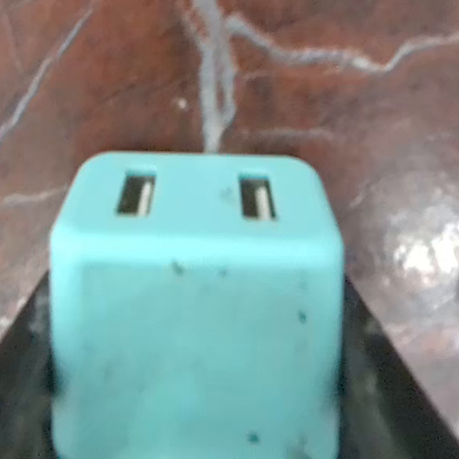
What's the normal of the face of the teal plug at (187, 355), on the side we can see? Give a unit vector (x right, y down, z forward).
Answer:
[0.09, 0.48, -0.87]
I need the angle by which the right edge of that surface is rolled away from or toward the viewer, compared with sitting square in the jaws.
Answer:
0 degrees
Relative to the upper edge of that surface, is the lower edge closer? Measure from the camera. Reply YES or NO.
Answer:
NO
